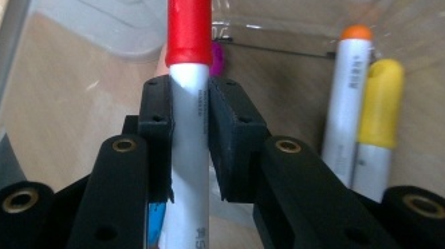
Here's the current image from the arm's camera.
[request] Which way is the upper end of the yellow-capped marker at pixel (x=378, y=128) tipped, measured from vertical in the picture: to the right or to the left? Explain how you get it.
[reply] Ends: upper (x=389, y=59); lower (x=368, y=198)
Result: To the right
